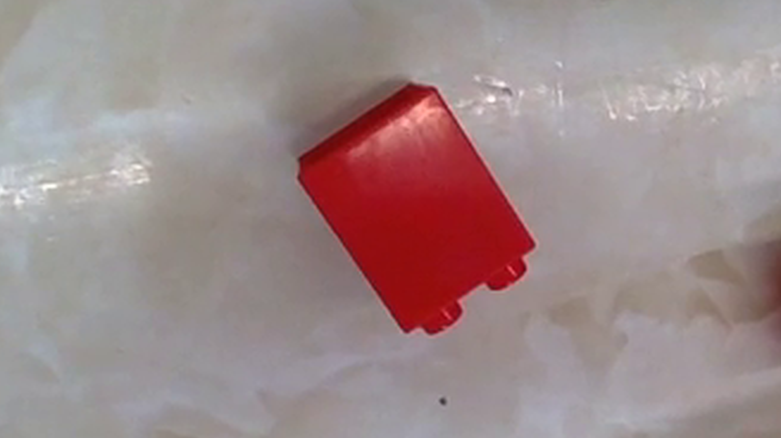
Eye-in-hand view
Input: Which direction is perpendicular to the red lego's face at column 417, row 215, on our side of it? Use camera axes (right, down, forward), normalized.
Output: x=0.10, y=0.16, z=-0.98
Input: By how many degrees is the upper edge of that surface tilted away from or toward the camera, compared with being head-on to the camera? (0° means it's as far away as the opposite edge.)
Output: toward by 9°
